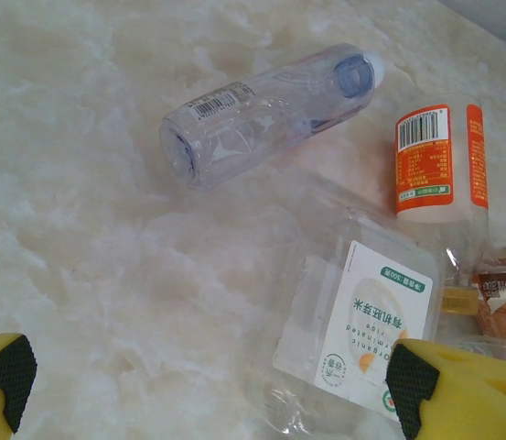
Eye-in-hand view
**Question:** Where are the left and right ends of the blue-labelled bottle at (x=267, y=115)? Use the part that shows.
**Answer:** (x=169, y=161) and (x=381, y=62)

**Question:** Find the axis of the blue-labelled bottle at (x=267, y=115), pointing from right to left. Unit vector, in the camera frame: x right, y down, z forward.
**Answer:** x=-0.72, y=0.46, z=-0.52

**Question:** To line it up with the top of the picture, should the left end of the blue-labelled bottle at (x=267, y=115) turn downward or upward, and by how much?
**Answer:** turn it upward by 25 degrees

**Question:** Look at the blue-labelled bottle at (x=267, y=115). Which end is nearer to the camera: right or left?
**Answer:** the left end

